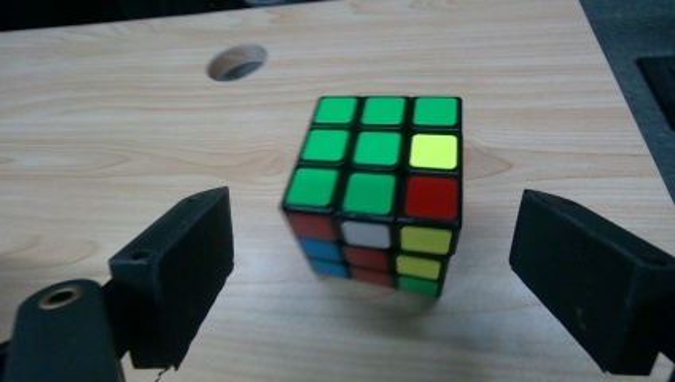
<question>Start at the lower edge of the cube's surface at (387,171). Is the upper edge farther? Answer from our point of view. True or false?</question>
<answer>True.</answer>
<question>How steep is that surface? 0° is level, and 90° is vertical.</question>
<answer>0 deg.</answer>
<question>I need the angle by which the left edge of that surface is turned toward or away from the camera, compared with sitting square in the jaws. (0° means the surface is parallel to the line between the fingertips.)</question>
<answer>Away from the camera by 10 deg.</answer>
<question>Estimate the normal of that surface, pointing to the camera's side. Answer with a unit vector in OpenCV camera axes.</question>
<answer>[-0.17, -0.58, -0.80]</answer>
